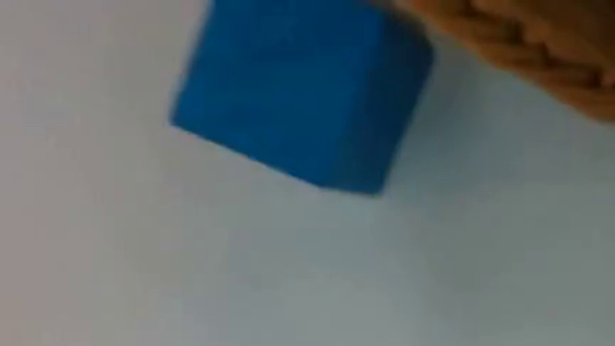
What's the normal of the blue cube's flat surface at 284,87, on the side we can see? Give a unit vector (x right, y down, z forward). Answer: [-0.39, -0.10, -0.91]
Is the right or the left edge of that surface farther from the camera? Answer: Left
